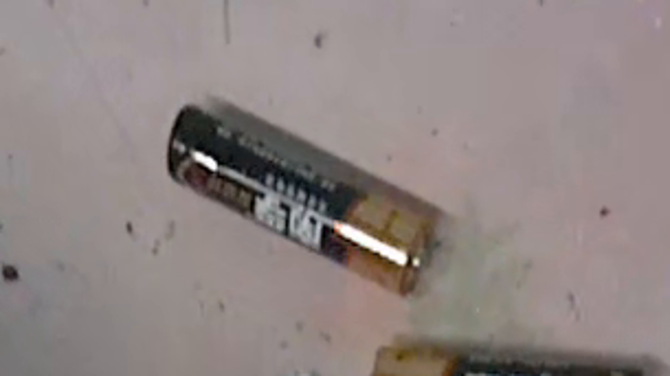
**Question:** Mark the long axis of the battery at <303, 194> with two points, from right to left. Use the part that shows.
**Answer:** <430, 256> and <171, 129>

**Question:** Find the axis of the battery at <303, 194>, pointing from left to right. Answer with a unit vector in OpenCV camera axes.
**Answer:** (0.90, 0.33, -0.29)

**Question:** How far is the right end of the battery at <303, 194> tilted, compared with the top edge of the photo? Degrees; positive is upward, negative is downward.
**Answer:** -26

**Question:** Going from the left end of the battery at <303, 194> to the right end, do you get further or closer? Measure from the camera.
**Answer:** Closer

